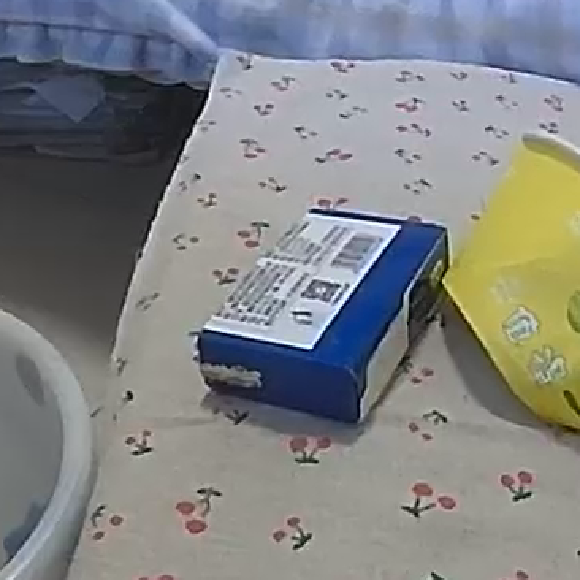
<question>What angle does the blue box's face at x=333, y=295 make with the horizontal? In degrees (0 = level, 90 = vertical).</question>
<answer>8 deg</answer>
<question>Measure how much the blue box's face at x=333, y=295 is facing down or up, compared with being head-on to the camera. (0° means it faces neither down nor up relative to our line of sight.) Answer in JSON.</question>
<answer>{"direction": "up", "degrees": 55}</answer>
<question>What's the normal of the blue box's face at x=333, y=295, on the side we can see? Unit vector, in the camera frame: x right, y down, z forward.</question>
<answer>(-0.10, -0.82, -0.57)</answer>
